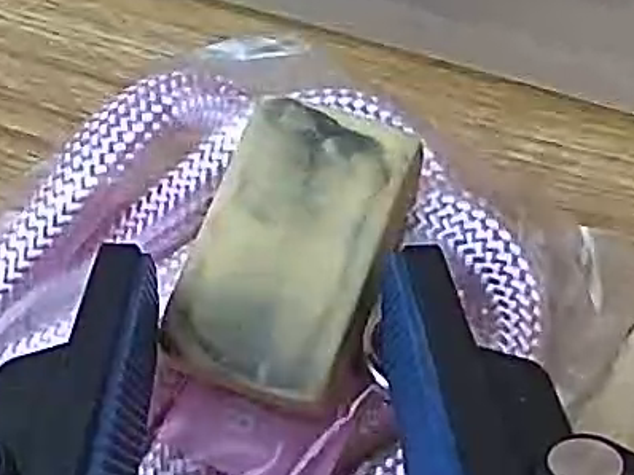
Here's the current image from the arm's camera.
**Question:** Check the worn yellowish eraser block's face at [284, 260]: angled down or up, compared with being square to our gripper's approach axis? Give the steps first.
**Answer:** Normal (right, down, forward): (-0.07, -0.24, -0.97)
Fingers: (-0.06, -0.44, 0.89)
Result: up

